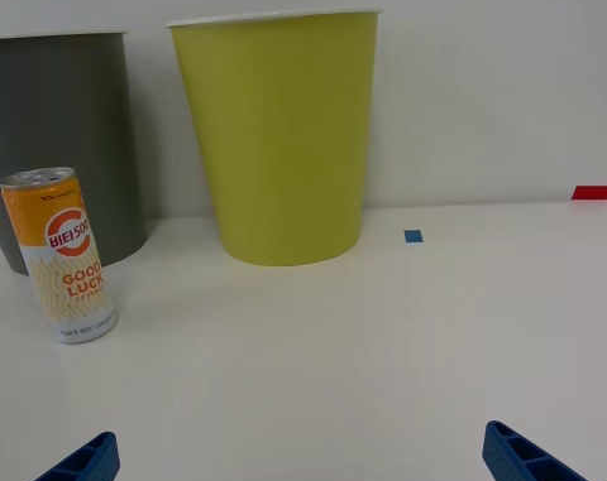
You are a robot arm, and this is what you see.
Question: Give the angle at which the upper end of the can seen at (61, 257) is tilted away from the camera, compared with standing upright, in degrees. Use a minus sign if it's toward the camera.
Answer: -1

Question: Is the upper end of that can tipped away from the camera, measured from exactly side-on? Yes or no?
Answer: No.

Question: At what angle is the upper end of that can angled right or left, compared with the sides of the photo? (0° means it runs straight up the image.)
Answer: Left by 16 deg.

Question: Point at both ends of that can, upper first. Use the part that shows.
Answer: (35, 169) and (85, 341)

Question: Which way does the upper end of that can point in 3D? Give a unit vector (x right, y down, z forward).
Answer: [-0.03, -0.92, -0.38]

